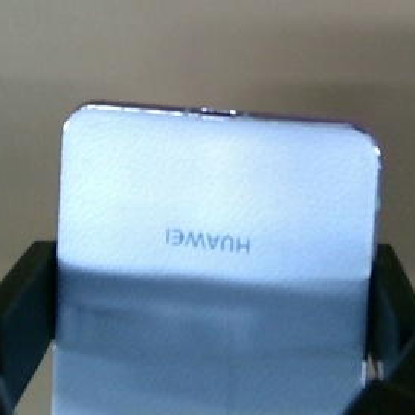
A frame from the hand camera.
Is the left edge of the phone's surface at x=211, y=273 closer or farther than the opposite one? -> Farther
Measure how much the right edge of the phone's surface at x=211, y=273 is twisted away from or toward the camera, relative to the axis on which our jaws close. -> 5 deg toward
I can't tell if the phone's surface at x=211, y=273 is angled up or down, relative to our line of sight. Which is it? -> Down
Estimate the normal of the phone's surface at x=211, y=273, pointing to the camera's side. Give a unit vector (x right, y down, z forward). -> (-0.17, 0.25, -0.95)
